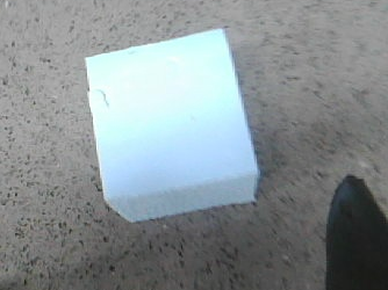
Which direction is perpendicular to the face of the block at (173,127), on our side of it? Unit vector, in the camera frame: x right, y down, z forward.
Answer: x=-0.07, y=-0.28, z=-0.96
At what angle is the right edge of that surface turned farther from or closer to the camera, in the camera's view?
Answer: 6 degrees closer to the camera
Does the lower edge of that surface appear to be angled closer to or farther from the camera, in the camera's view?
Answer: closer to the camera
